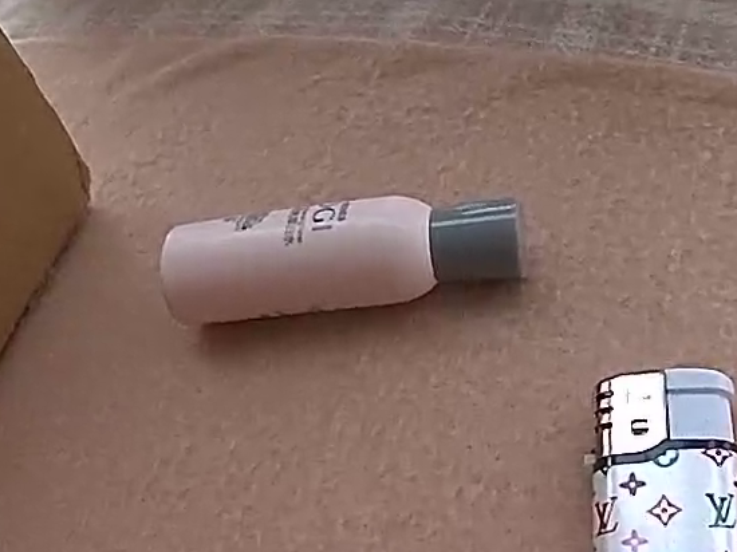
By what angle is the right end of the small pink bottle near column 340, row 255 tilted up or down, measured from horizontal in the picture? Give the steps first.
Ends: right column 521, row 235; left column 162, row 281
Result: Up by 7 degrees

